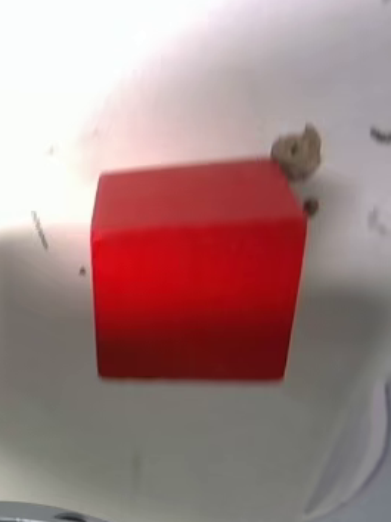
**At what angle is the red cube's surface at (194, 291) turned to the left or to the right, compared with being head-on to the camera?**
To the right by 5 degrees

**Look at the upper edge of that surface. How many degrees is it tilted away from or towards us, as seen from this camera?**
Towards us by 24 degrees

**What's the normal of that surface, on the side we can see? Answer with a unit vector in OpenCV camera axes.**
[0.08, 0.36, -0.93]

